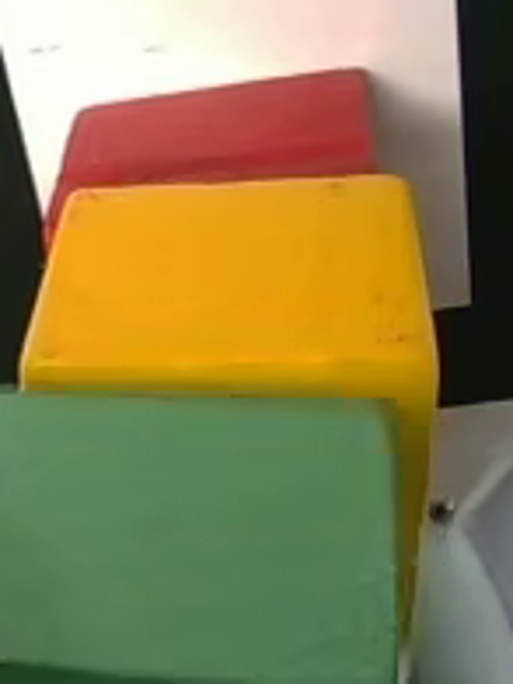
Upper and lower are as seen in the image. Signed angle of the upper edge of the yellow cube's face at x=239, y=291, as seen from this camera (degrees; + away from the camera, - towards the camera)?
59
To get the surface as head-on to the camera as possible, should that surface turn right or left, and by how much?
turn it 1 deg right
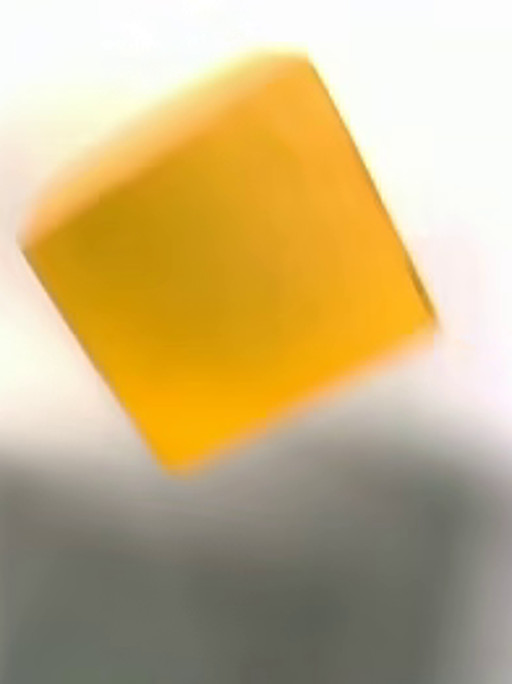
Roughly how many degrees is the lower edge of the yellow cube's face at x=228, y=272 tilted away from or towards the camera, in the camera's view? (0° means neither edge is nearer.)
12 deg away
